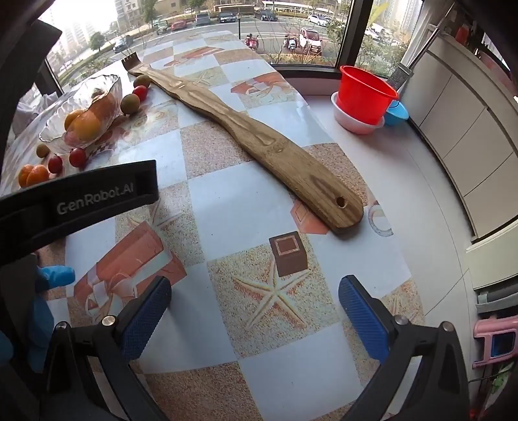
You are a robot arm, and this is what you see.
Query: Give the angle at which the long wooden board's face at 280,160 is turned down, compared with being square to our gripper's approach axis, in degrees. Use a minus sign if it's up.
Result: -37
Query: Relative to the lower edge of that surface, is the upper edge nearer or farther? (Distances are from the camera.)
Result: farther
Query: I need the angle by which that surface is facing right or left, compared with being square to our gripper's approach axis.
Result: left by 1 degree
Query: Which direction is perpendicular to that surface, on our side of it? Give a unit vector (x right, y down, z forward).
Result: (0.02, -0.43, -0.90)
